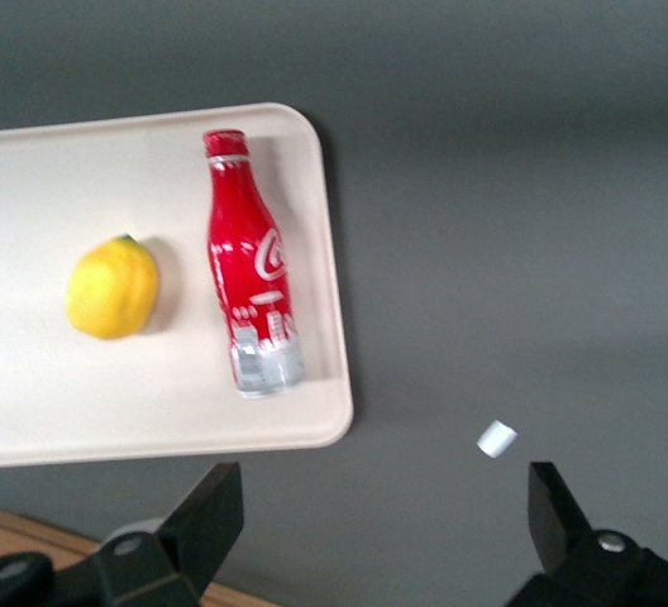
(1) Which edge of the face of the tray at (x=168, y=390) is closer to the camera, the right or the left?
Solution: Right
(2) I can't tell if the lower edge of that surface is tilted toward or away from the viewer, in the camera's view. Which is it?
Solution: Away
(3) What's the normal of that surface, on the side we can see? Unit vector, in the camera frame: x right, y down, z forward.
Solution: x=-0.18, y=0.20, z=-0.96
